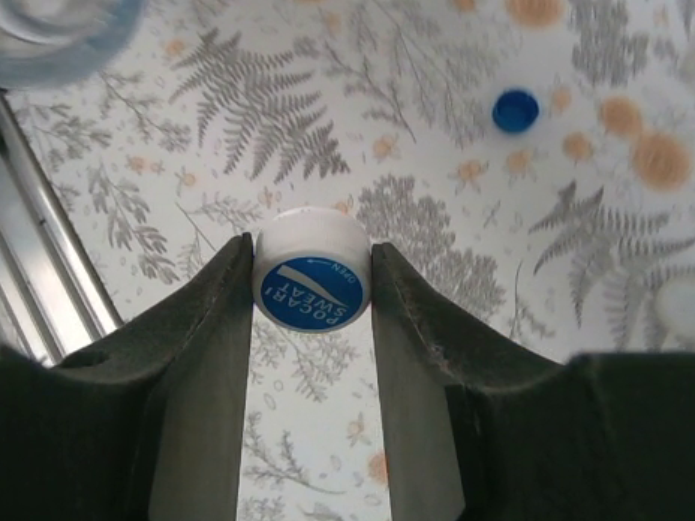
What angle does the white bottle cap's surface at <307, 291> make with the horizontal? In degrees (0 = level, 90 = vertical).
47 degrees

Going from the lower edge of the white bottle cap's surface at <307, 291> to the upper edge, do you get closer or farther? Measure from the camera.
closer

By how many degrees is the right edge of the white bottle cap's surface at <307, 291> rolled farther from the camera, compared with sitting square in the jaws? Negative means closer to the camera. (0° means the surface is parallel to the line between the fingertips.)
0

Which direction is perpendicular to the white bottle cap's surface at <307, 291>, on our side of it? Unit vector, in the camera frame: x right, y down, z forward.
x=0.03, y=0.63, z=-0.77

